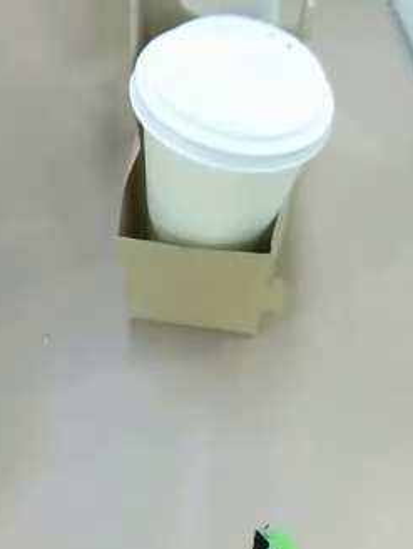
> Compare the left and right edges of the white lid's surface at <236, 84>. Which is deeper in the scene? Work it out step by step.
Normal (right, down, forward): x=0.08, y=-0.37, z=-0.93
Result: Right
